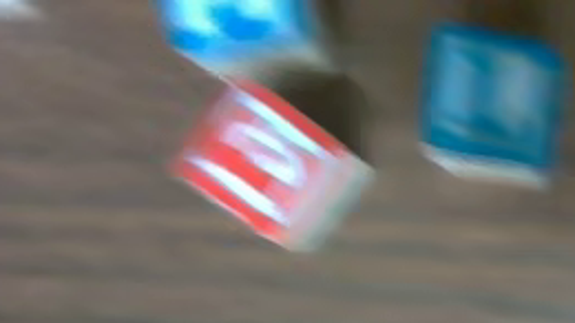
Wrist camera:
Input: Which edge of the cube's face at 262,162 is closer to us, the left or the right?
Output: The right edge
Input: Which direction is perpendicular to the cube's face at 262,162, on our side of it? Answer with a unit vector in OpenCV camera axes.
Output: (-0.25, -0.13, -0.96)
